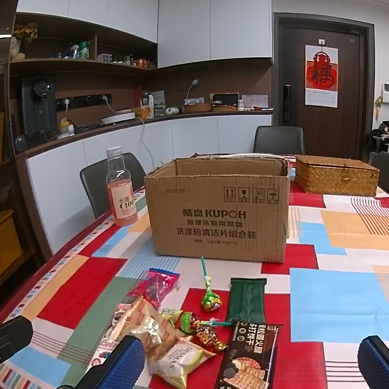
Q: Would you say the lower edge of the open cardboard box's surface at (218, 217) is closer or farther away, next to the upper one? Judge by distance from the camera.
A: Farther away
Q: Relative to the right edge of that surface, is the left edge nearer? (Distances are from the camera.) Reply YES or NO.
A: NO
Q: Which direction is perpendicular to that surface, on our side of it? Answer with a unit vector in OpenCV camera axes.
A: (-0.32, 0.35, -0.88)
